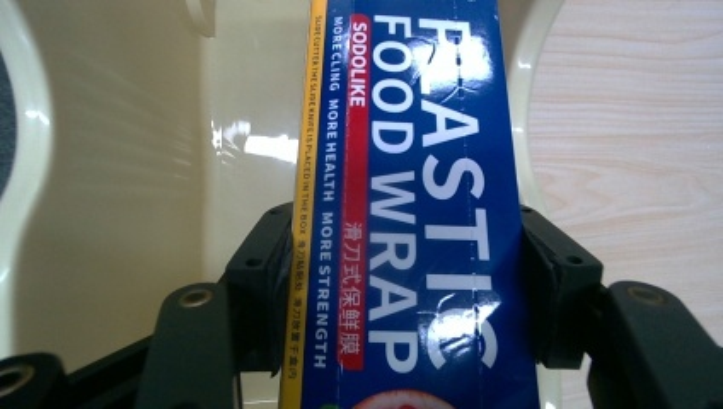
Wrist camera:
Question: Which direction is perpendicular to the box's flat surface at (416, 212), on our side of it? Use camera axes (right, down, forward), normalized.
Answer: x=0.05, y=-0.31, z=-0.95

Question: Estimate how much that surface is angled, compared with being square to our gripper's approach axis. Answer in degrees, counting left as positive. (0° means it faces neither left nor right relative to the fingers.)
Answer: -3

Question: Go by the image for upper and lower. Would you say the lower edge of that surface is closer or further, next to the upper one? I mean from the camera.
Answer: closer

